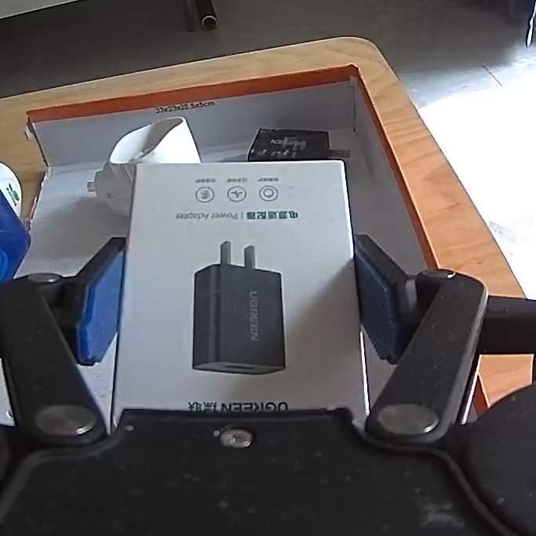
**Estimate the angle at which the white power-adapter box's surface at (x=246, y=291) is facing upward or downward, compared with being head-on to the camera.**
Upward by 28 deg.

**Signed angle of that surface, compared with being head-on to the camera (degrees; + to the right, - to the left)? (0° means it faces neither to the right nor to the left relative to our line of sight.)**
-2

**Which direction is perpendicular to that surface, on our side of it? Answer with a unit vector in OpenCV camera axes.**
x=0.00, y=-0.51, z=-0.86

